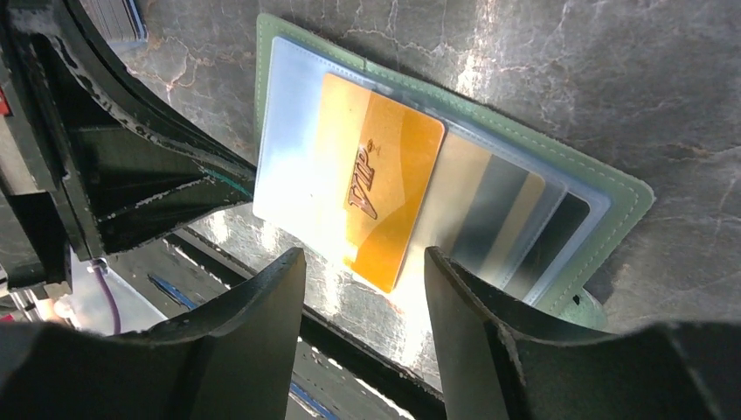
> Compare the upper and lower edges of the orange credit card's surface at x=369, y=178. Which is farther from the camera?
Lower.
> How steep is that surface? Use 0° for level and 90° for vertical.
4 degrees.
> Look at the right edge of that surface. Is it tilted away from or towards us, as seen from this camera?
Towards.
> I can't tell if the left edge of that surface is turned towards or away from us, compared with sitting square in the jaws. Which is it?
Away.
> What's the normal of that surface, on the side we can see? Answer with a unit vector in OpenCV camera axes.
[-0.51, 0.37, -0.78]
